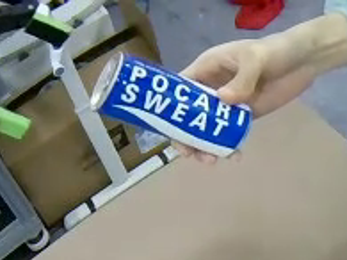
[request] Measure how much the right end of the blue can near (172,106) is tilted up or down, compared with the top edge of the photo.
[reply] Down by 25°
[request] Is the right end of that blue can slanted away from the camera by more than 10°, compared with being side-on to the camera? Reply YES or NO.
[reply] YES
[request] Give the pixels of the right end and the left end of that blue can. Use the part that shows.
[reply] (243,140) and (100,75)
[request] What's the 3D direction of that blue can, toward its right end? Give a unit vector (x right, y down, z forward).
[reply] [0.85, 0.41, 0.34]
